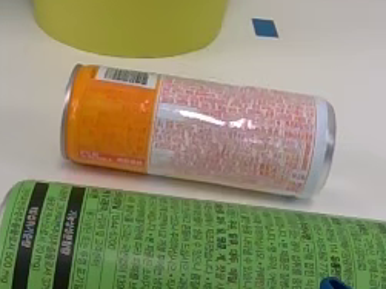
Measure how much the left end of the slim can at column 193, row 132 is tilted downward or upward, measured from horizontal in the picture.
Up by 8 degrees.
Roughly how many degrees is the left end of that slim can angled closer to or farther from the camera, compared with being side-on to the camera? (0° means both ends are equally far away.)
Closer by 1 degree.
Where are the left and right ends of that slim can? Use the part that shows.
column 63, row 115 and column 333, row 151
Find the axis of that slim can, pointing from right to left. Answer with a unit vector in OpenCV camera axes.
[-0.99, -0.13, -0.02]
